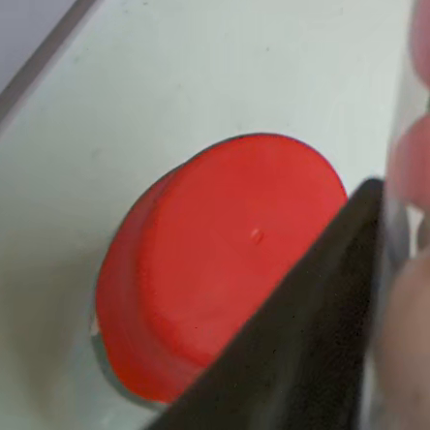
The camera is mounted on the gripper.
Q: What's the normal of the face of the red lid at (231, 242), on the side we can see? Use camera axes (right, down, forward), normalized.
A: [0.24, -0.23, -0.94]
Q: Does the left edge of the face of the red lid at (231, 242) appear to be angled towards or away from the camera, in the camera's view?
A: Towards
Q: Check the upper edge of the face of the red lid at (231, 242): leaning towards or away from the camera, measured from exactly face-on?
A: Away
